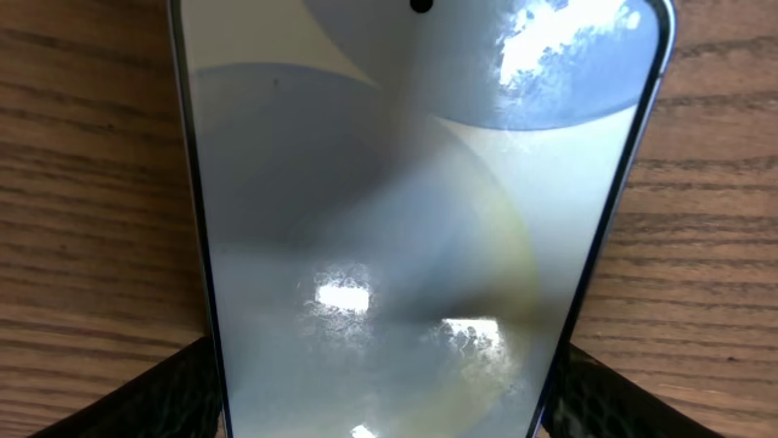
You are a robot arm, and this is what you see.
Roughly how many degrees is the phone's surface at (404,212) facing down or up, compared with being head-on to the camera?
down by 23°

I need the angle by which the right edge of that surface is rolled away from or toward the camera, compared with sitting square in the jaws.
toward by 2°

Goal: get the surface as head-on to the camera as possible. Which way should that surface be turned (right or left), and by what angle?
0°

